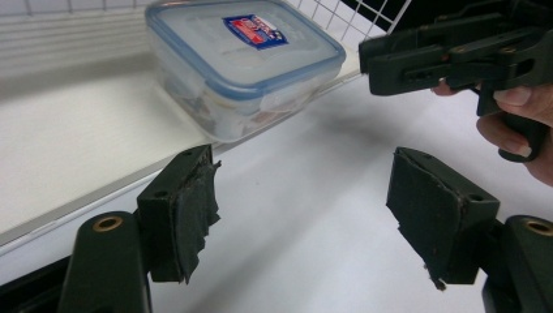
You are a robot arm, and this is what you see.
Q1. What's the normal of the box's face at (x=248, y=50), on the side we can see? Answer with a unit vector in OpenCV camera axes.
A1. (0.32, -0.59, -0.74)

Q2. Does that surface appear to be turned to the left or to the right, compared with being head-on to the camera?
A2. to the right

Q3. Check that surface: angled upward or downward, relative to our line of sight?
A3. upward

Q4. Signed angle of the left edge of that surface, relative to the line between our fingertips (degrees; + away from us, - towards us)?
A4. -19

